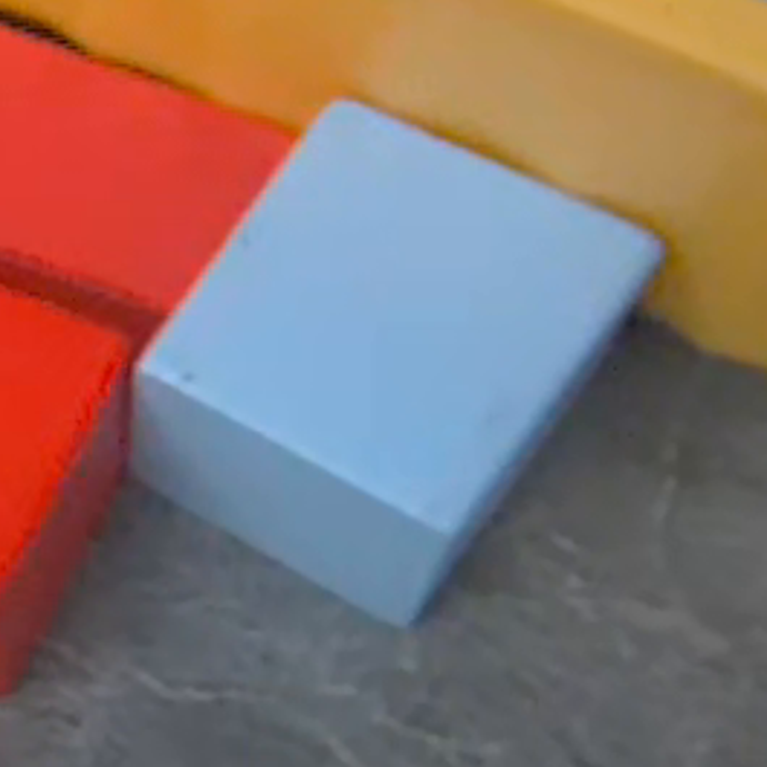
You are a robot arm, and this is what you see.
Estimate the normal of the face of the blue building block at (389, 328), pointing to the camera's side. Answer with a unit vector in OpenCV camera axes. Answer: (0.09, -0.38, -0.92)
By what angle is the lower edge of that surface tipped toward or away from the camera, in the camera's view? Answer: toward by 23 deg
